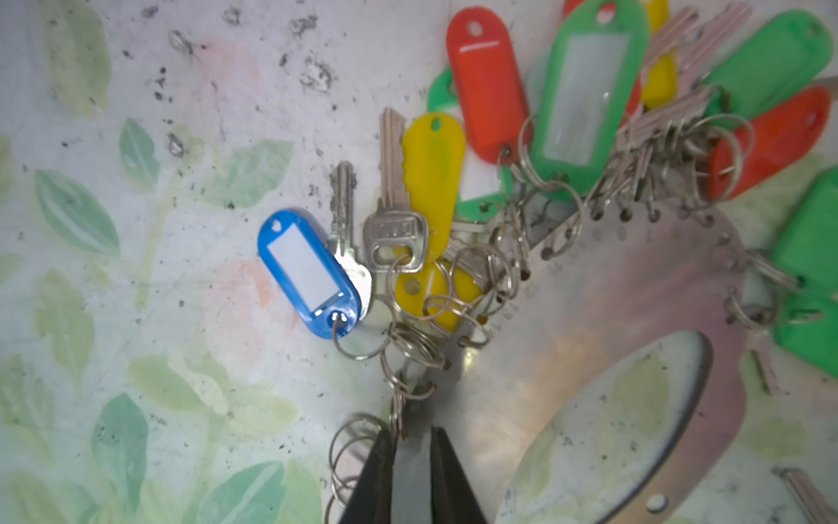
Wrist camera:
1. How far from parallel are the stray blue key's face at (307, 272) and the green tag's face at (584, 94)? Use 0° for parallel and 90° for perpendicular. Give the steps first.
Normal (right, down, forward): (0.02, 0.04, -1.00)
Other normal: (-0.35, 0.38, -0.85)
Result: 30°
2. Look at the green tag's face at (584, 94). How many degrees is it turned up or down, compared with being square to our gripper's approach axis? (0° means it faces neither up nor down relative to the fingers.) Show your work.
Normal (right, down, forward): (-0.35, 0.38, -0.85)
Fingers: (-0.04, -0.41, 0.91)
Result: 0°
